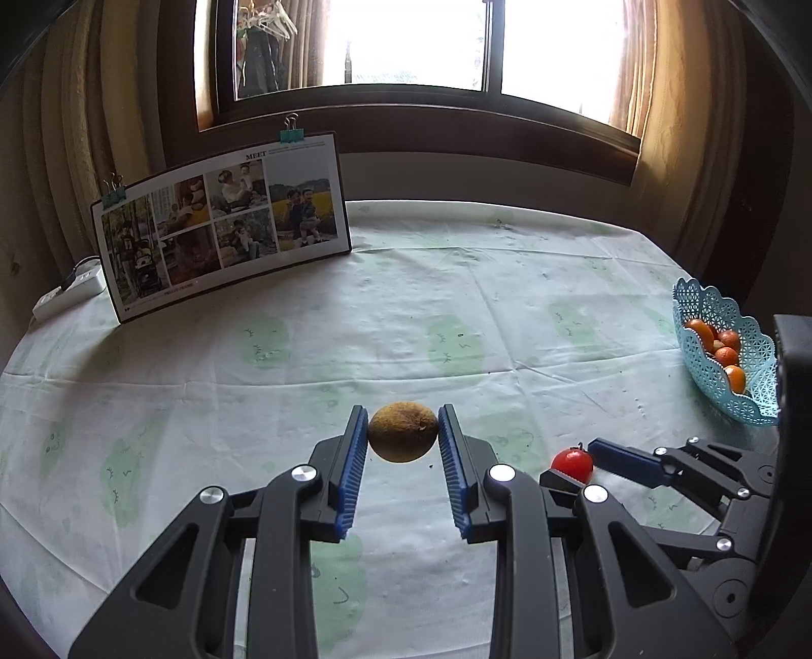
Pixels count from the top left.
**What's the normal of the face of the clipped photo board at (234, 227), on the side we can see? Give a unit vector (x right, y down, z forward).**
[0.45, 0.34, -0.82]

